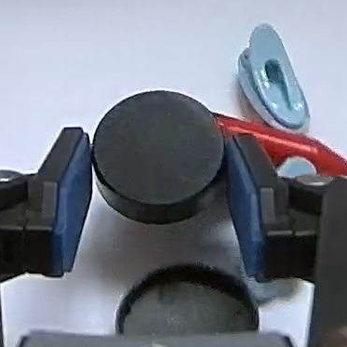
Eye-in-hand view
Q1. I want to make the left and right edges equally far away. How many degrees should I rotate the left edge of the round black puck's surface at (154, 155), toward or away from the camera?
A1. Turn it toward the camera by 2 deg

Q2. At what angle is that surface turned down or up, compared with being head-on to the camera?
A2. Up by 29 deg

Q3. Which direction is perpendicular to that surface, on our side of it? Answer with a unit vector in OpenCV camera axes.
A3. (-0.01, -0.46, -0.89)

